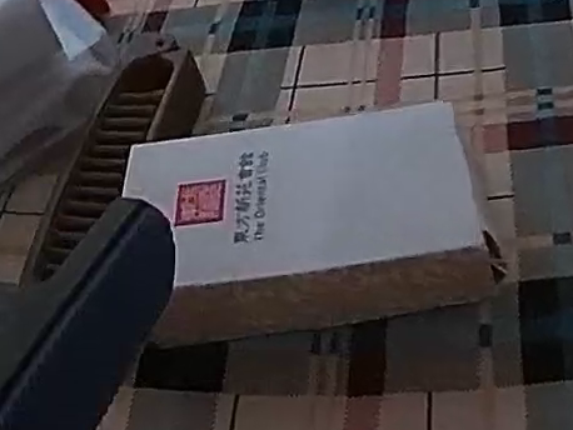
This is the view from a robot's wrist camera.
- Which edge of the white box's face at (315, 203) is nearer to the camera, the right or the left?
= the right edge
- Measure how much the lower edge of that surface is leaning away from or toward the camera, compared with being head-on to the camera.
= 37 deg toward the camera
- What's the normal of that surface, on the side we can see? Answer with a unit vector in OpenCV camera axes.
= x=-0.28, y=-0.56, z=-0.78
